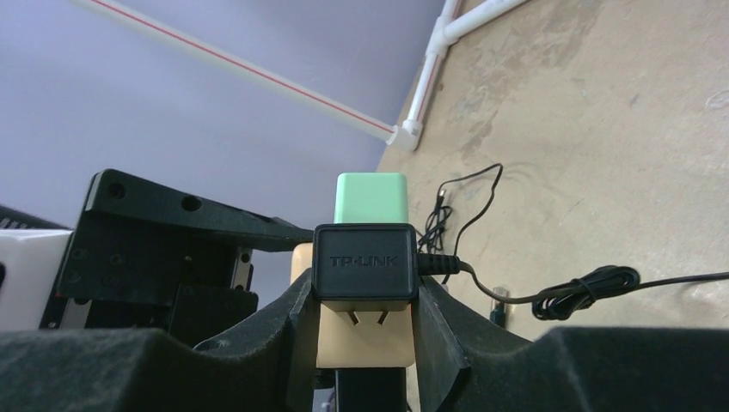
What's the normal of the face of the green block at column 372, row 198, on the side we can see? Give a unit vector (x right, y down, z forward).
x=0.07, y=-0.39, z=-0.92
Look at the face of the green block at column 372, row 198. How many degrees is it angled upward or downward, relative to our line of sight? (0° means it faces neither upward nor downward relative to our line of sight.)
up by 24 degrees
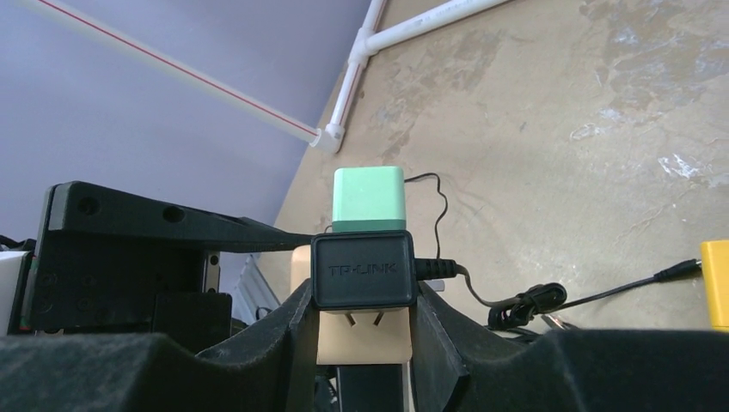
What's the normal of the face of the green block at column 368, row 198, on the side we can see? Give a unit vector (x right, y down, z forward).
x=-0.01, y=-0.33, z=-0.95
